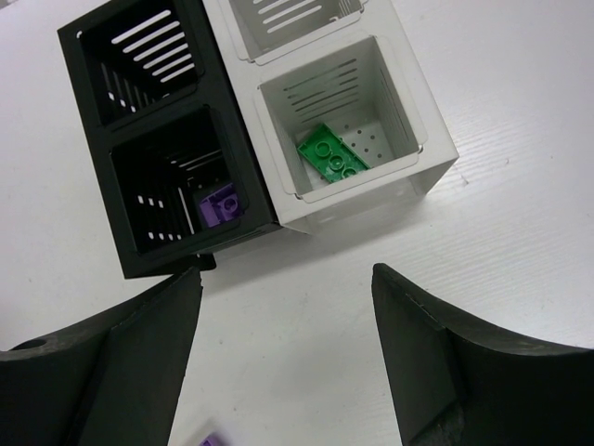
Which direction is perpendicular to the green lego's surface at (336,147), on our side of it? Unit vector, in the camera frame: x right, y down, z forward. (-0.19, 0.03, -0.98)
